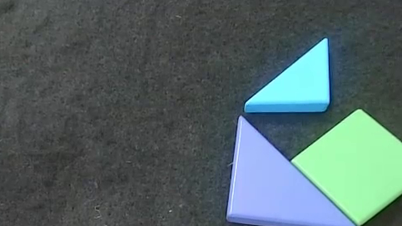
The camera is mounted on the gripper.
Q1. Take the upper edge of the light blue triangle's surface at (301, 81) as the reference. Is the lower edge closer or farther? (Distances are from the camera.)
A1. closer

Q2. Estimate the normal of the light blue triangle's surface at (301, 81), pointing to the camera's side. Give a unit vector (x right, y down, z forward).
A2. x=-0.08, y=-0.52, z=-0.85

